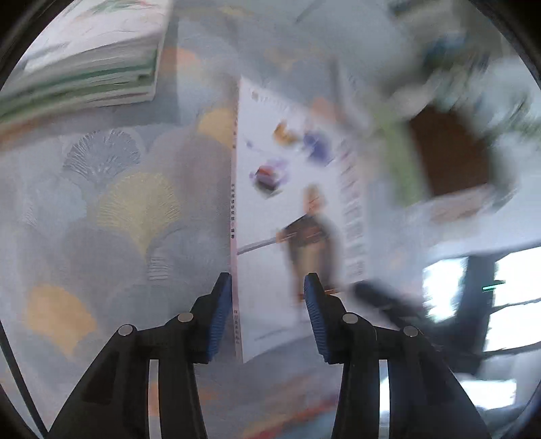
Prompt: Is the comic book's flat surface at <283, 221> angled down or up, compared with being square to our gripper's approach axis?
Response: Up.

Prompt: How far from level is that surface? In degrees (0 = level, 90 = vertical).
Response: 1 degree.

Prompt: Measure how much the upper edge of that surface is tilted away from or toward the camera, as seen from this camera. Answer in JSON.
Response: {"direction": "away", "degrees": 12}

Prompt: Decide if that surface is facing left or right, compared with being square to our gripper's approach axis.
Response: Right.

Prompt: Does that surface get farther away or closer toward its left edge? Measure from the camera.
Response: Closer.

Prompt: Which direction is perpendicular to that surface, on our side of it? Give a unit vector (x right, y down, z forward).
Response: x=0.57, y=-0.17, z=-0.80

